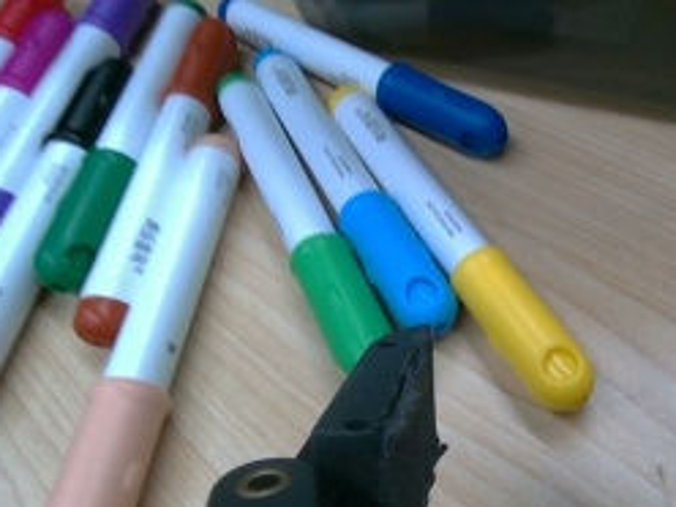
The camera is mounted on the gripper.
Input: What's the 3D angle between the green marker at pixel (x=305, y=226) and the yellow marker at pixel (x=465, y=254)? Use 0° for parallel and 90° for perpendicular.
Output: 3°
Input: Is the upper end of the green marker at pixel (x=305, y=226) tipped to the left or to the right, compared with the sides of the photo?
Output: To the left
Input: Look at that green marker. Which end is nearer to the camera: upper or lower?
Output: The lower end
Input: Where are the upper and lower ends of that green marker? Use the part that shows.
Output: (x=229, y=75) and (x=371, y=359)
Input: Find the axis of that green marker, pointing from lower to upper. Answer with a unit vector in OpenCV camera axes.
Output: x=-0.33, y=-0.66, z=0.67
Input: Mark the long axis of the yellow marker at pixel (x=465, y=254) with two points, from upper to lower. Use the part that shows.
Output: (x=337, y=90) and (x=582, y=405)
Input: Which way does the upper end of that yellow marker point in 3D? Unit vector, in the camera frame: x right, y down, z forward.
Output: x=-0.38, y=-0.64, z=0.66
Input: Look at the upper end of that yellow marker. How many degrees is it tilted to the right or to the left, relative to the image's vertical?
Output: To the left by 38°
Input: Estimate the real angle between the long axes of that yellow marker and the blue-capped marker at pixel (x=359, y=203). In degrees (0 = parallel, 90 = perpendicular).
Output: 2°
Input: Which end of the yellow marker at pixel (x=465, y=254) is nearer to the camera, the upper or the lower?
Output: The lower end
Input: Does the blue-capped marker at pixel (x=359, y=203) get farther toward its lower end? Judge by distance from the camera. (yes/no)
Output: No
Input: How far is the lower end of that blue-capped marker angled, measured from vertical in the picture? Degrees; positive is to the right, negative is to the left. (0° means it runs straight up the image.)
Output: 32
